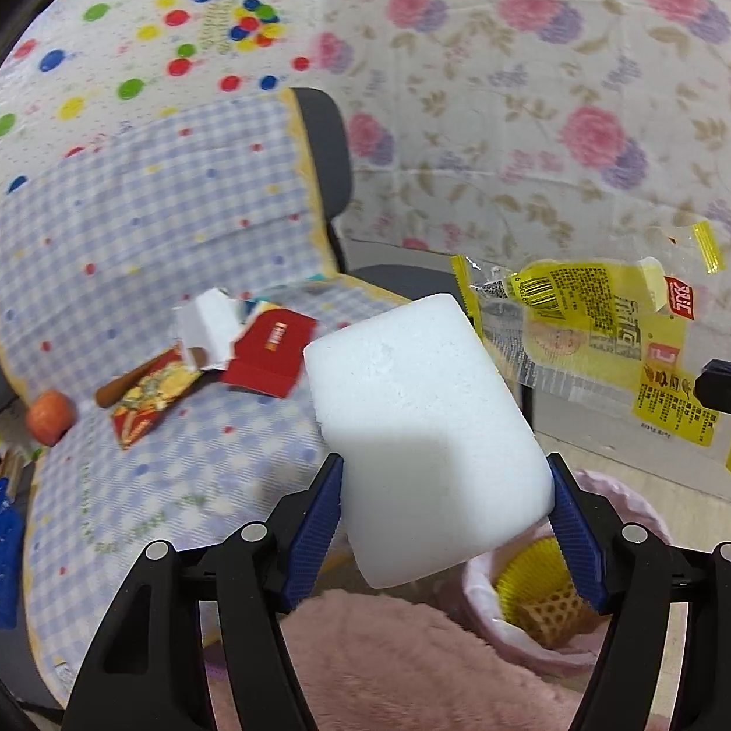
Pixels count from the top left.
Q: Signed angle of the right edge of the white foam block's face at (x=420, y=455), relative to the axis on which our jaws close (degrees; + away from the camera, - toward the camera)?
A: -5
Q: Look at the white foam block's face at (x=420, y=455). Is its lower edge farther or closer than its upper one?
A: closer
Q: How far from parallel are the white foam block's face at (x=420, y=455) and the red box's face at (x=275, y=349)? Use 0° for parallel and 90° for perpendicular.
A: 39 deg
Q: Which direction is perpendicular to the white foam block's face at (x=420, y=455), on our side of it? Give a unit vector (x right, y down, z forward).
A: [-0.25, -0.53, -0.81]
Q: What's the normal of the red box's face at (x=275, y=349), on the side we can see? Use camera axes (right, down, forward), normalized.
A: [0.35, -0.73, -0.58]
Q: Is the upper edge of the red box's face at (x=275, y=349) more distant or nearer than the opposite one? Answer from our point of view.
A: more distant
